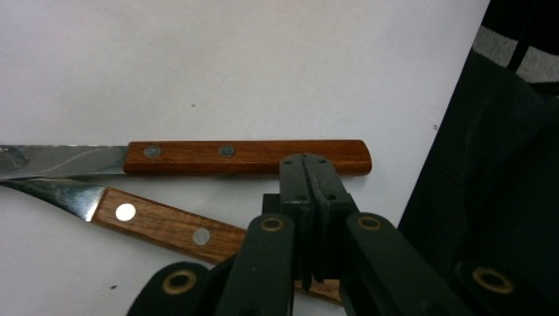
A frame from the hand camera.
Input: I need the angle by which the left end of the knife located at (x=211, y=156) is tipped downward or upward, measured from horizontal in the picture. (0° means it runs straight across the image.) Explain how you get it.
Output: Ends: left (x=0, y=167); right (x=370, y=148)
Result: down by 3 degrees
